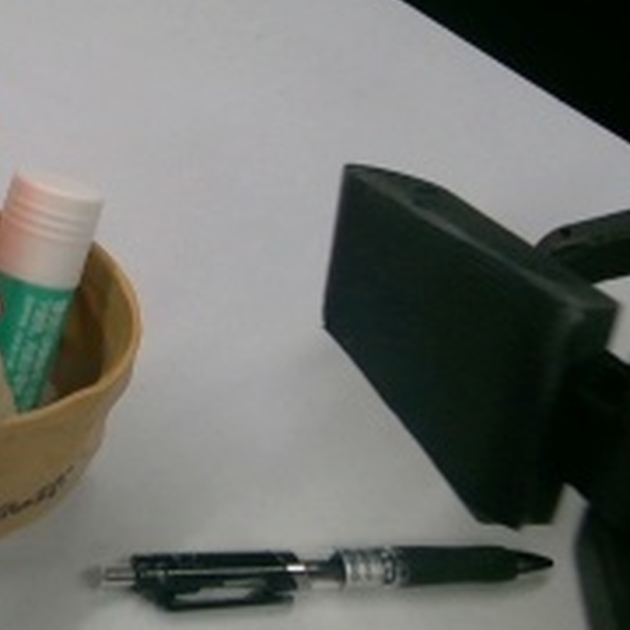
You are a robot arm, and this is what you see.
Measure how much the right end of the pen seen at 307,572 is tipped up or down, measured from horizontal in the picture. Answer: 3° up
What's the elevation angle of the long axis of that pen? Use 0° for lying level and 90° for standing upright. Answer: 0°
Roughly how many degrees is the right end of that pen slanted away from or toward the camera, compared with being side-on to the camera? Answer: 28° away
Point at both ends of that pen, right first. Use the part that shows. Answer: 551,561 and 96,582
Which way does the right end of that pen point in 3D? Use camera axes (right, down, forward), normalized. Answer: [0.88, 0.00, 0.48]
